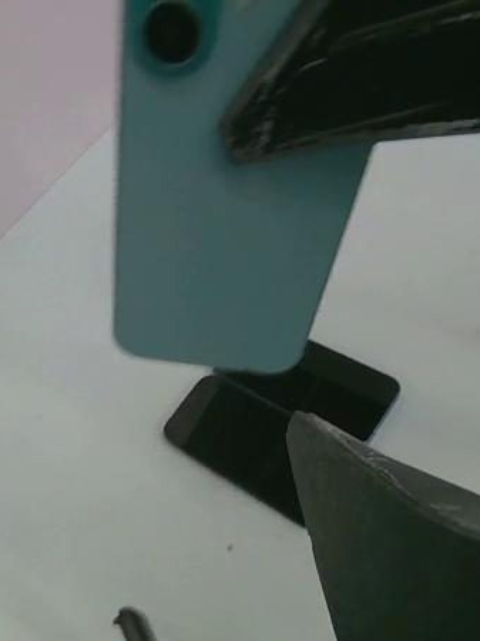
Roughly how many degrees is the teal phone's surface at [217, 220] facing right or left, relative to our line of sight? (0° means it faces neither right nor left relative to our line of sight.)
Left by 5 degrees

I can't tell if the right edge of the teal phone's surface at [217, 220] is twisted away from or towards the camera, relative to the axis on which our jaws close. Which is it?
Towards

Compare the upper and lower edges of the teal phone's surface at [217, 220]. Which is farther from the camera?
Lower

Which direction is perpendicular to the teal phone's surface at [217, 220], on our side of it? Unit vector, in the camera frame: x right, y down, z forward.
(-0.06, 0.65, -0.76)

